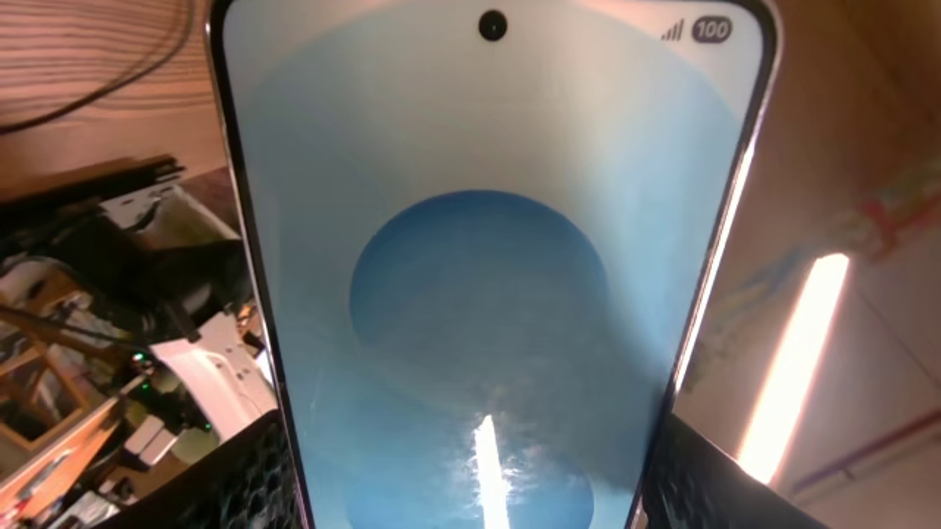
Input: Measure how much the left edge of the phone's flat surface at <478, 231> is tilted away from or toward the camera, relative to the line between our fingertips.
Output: Away by 2 degrees
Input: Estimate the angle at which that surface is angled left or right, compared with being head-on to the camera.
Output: Left by 1 degree
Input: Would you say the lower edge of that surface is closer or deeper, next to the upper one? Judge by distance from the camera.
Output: Deeper
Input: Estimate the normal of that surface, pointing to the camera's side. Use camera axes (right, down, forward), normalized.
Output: (-0.03, 0.40, -0.92)
